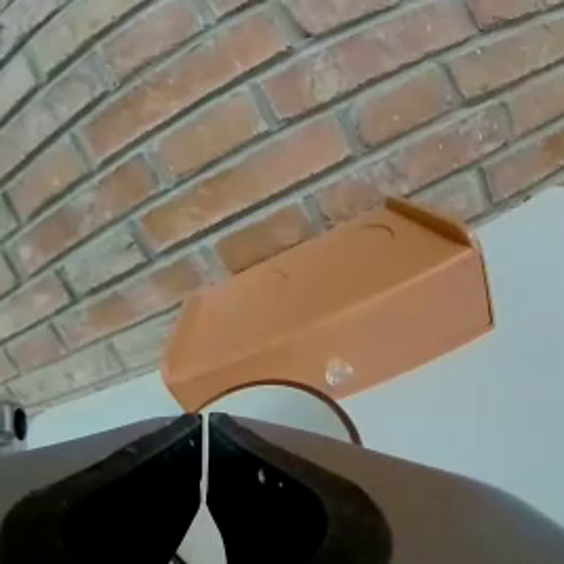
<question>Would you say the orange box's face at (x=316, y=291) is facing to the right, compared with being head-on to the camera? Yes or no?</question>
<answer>no</answer>
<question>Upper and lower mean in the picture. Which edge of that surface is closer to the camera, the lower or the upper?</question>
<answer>lower</answer>
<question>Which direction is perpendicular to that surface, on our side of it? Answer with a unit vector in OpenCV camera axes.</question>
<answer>[-0.41, -0.81, -0.43]</answer>
